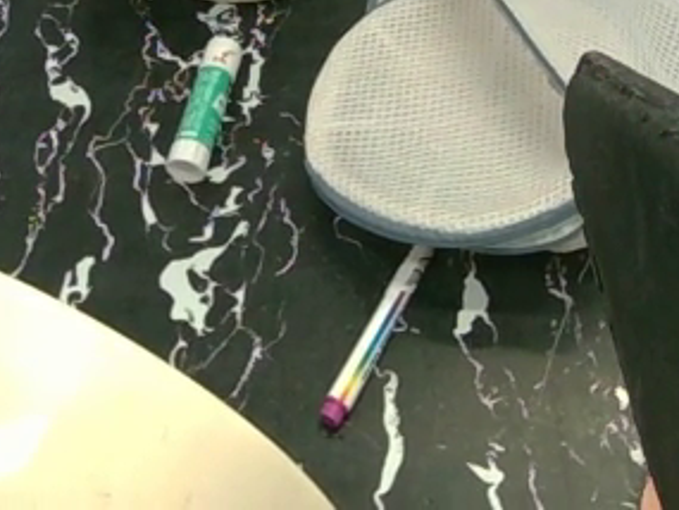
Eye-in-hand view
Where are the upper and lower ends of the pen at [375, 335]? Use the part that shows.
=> [425, 244] and [324, 430]
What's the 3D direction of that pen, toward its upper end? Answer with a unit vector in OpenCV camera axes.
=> (0.48, -0.76, 0.43)
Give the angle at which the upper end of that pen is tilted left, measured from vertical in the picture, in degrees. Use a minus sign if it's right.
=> -29
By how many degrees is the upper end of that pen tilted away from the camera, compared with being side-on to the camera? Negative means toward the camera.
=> 23
